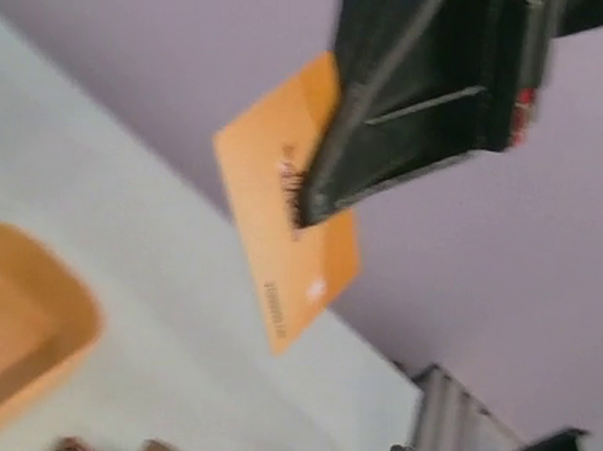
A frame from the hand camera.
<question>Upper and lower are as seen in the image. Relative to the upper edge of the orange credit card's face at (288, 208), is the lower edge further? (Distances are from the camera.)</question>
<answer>yes</answer>
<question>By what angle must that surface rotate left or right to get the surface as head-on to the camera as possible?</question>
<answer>turn it left by 53°</answer>
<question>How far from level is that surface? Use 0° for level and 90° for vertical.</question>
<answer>55°</answer>
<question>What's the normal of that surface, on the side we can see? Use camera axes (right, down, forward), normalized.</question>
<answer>[0.80, 0.19, -0.57]</answer>
